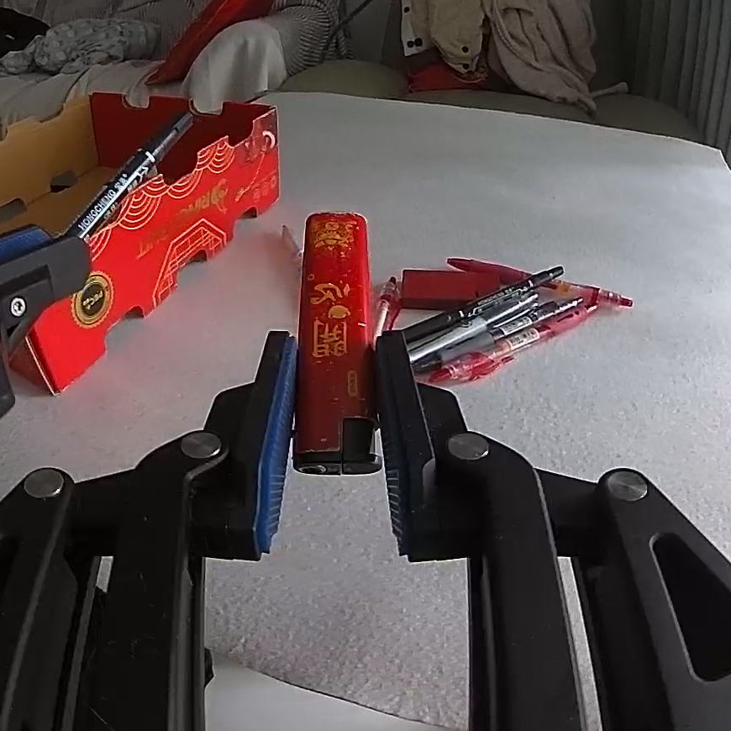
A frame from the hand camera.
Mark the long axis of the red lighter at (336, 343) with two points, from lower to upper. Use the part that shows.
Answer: (333, 474) and (339, 212)
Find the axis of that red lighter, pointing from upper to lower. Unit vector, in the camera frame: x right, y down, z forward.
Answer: (0.02, 0.84, -0.54)
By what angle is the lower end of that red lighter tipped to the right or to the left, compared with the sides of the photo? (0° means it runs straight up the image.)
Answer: left by 1 deg
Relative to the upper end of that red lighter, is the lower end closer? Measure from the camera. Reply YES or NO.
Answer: YES
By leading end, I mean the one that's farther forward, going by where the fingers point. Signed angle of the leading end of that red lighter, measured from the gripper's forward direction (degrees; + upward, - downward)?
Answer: 26
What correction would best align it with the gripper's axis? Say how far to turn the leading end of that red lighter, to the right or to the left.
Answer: turn it left by 1 deg
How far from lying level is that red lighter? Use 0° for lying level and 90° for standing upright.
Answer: 13 deg
